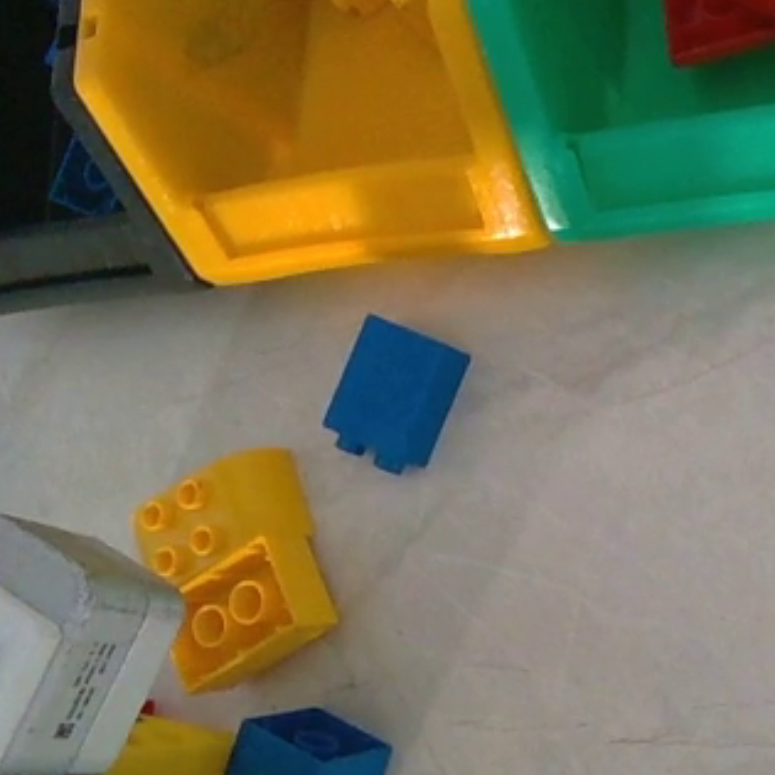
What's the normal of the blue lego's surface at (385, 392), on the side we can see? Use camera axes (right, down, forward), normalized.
x=-0.56, y=-0.21, z=-0.80
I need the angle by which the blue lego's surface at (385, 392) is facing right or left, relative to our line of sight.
Left by 35°.
